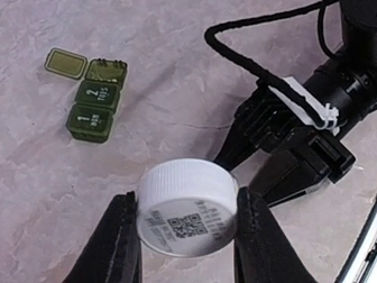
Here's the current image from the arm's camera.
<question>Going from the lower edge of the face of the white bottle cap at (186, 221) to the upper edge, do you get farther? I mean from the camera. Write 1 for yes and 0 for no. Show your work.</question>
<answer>Normal (right, down, forward): (-0.03, 0.62, -0.79)
Result: 0</answer>
